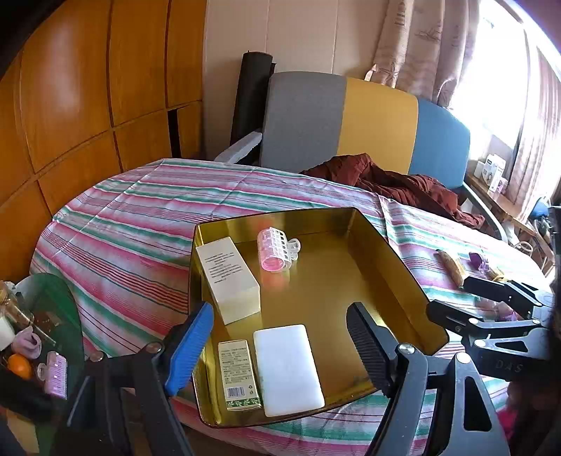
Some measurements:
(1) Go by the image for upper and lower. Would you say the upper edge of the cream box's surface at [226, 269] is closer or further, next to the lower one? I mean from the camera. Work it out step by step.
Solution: Normal (right, down, forward): x=0.05, y=-0.79, z=-0.61
Result: further
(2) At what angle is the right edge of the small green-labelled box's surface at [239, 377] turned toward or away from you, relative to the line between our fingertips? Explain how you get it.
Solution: Normal (right, down, forward): x=0.03, y=-0.78, z=-0.62
Line between the fingertips: x=1.00, y=0.01, z=0.02
Result: away from me by 1 deg
